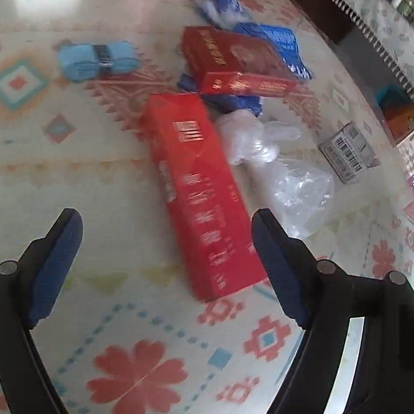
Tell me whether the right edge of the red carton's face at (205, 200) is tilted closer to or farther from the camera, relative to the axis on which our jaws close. Farther.
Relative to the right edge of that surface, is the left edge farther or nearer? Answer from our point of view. Nearer.
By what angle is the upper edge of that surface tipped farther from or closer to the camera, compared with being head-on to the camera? 21° farther.
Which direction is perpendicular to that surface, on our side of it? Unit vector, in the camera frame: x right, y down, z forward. [0.37, -0.31, -0.88]
